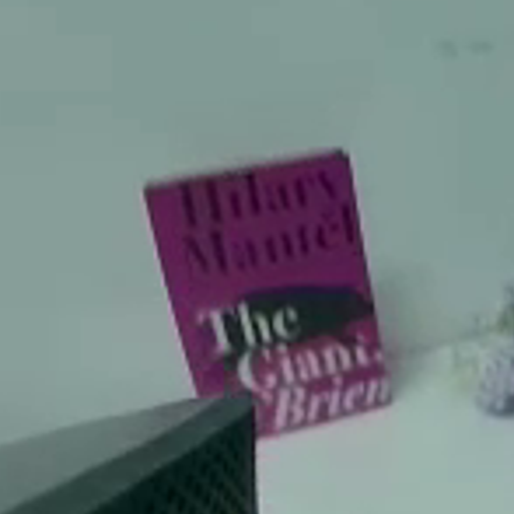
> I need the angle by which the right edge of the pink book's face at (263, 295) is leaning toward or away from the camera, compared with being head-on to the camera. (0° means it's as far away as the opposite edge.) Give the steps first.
Normal (right, down, forward): (0.04, 0.28, -0.96)
Result: 4° away from the camera.
